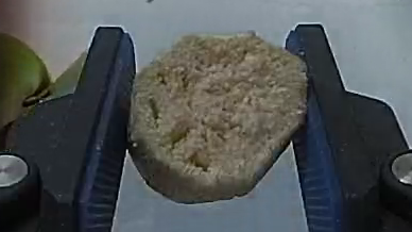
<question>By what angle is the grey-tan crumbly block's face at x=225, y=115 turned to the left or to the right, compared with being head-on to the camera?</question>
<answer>12 degrees to the right</answer>
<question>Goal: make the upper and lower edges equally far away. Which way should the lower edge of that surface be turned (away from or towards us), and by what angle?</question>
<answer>turn it 24 degrees away from us</answer>
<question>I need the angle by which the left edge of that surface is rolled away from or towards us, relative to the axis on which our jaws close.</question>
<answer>9 degrees towards us</answer>
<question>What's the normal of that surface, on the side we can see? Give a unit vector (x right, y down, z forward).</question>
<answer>x=0.17, y=-0.39, z=-0.90</answer>
